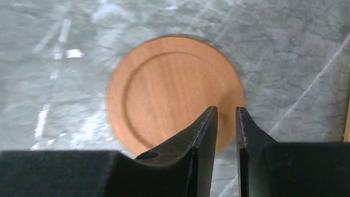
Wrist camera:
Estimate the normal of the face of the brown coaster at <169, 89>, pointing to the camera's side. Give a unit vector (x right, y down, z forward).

[-0.12, 0.18, -0.98]

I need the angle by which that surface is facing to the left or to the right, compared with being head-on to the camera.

left by 8 degrees

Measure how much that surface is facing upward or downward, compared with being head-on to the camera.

down by 9 degrees

